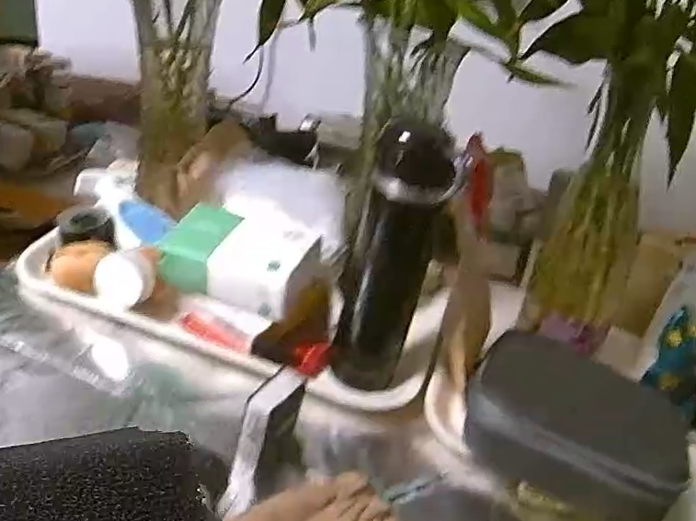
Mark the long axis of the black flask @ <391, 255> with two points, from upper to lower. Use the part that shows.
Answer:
<421, 121> and <354, 387>
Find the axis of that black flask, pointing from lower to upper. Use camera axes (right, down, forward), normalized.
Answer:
(0.20, -0.85, -0.49)
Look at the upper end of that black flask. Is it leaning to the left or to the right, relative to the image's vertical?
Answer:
To the right.
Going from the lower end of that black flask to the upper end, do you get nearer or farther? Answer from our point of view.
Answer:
Nearer.
